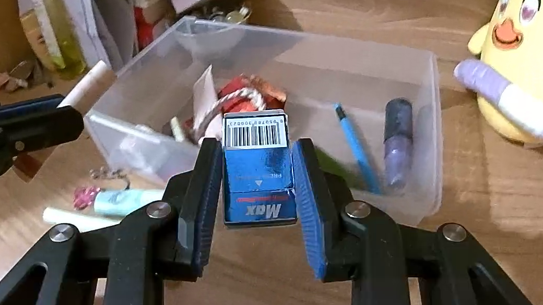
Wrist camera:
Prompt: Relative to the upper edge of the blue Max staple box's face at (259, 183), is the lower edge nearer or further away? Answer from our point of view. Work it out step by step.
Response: Normal (right, down, forward): (0.02, -0.37, -0.93)
Result: Nearer

